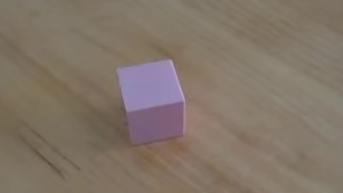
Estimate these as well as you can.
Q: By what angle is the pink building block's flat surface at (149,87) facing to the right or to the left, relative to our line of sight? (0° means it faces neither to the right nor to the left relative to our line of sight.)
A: 5 degrees left.
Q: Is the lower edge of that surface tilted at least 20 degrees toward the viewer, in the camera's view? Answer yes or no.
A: Yes.
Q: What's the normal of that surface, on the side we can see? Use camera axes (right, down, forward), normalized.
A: (-0.03, -0.64, -0.76)
